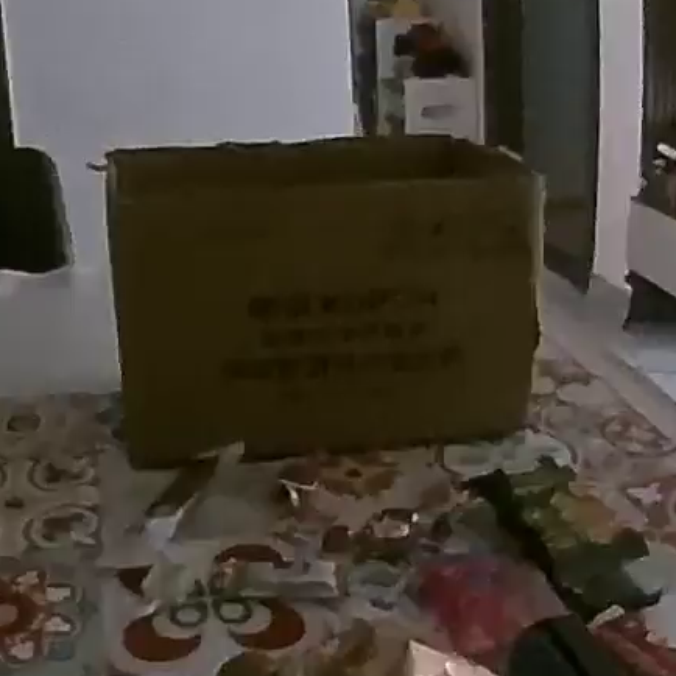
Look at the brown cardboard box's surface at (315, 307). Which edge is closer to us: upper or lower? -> upper
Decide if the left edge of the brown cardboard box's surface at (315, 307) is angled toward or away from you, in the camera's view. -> toward
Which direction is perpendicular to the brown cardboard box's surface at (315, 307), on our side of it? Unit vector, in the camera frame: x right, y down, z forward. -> (0.20, 0.37, -0.90)
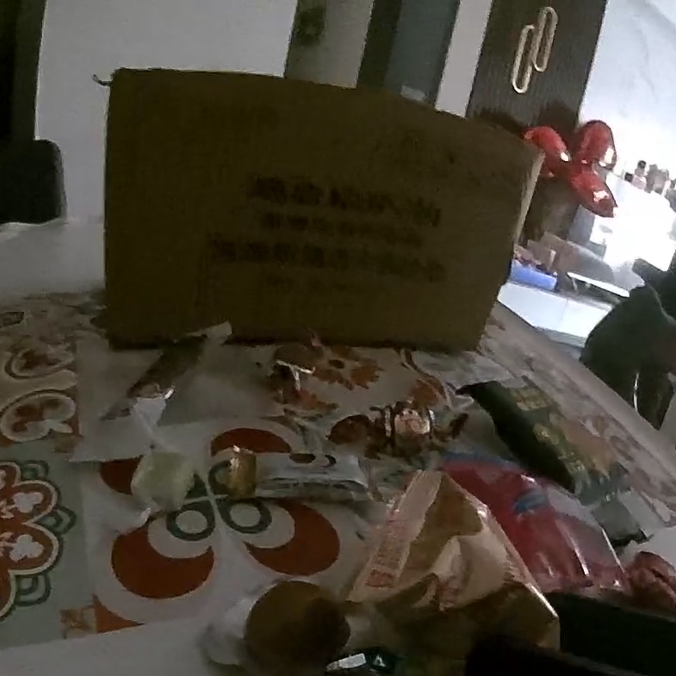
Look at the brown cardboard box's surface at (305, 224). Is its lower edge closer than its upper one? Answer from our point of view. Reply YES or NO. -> NO
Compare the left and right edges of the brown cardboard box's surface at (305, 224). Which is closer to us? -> left
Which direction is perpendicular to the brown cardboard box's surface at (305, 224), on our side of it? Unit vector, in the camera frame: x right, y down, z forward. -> (0.34, 0.45, -0.82)
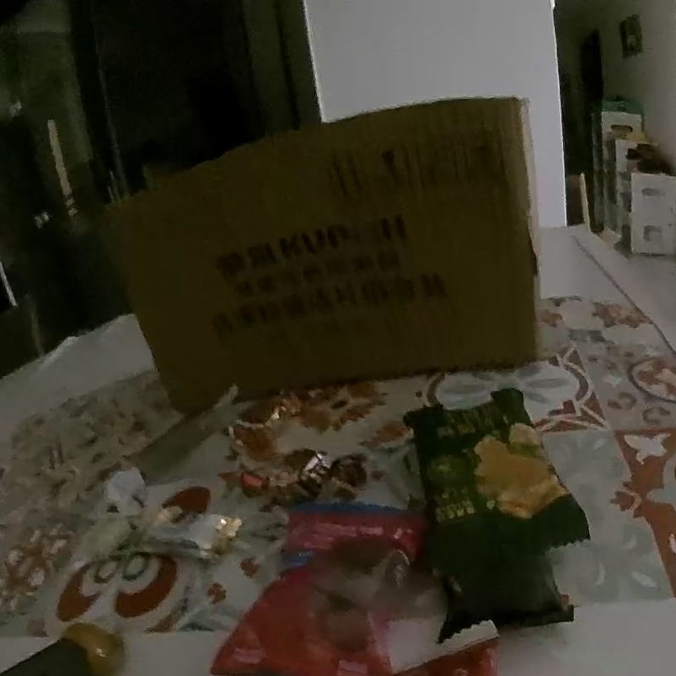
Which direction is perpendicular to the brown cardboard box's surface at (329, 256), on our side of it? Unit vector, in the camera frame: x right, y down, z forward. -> (-0.22, 0.42, -0.88)
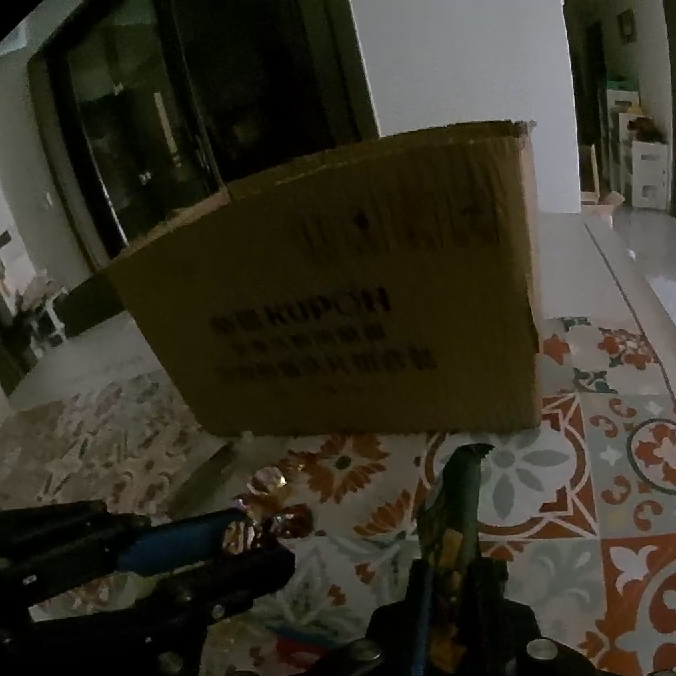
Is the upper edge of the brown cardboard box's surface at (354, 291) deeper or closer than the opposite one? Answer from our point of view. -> closer
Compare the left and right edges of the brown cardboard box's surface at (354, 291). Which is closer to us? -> right
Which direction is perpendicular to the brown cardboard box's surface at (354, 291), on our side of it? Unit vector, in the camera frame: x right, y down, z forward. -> (-0.32, 0.58, -0.75)
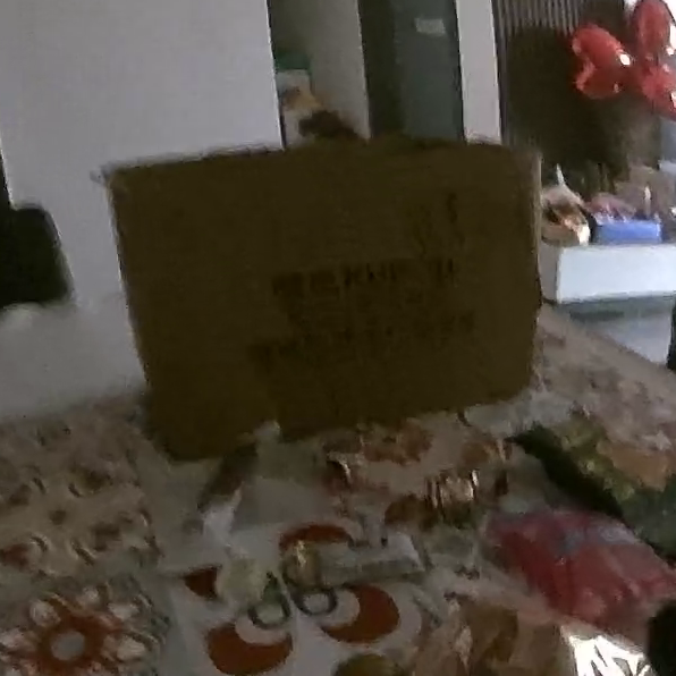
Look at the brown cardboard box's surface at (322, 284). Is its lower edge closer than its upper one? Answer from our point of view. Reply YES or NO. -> NO
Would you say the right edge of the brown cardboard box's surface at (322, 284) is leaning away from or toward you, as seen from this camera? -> away
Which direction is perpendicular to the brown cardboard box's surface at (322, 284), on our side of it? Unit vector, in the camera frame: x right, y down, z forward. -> (0.33, 0.34, -0.88)
